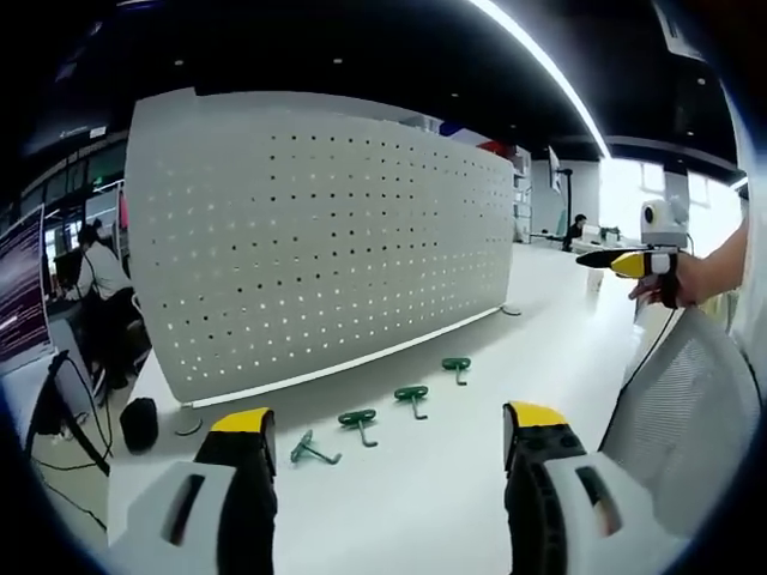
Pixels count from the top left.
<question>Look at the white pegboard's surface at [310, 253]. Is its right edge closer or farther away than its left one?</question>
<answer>farther away</answer>
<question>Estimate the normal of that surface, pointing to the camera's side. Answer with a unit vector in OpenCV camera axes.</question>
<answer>x=0.54, y=0.24, z=-0.81</answer>
